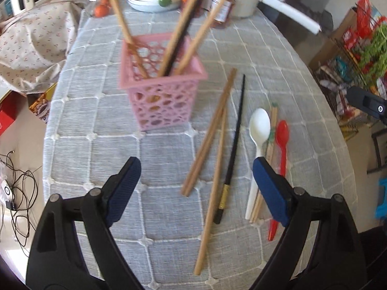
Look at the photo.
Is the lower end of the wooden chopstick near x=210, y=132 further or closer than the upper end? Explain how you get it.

Ends: lower x=184, y=195; upper x=235, y=68
Axis, upper to lower (right, down, forward): [-0.38, 0.86, -0.34]
Result: closer

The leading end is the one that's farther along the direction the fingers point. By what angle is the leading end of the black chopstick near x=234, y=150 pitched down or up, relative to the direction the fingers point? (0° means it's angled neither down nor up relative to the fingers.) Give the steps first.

Ends: upper x=244, y=74; lower x=216, y=224
Axis, lower to upper (right, down, forward): [0.27, -0.90, 0.35]
Fingers: [0.00, -0.43, 0.90]
Result: 43 degrees up

